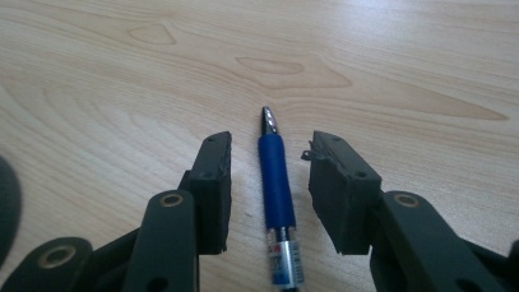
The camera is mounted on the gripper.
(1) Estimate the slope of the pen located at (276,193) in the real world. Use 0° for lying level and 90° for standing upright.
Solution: 0°
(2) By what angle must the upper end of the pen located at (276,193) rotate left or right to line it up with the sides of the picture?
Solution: turn it 6° right
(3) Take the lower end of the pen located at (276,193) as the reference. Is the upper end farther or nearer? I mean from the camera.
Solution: farther
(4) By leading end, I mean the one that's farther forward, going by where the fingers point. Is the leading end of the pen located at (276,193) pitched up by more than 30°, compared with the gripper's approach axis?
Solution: yes
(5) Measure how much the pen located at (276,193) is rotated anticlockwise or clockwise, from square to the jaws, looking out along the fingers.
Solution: 6° anticlockwise
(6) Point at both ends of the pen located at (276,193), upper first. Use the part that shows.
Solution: (266,106) and (287,291)
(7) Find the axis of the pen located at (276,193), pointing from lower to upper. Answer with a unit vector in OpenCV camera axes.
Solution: x=-0.09, y=-0.91, z=0.40
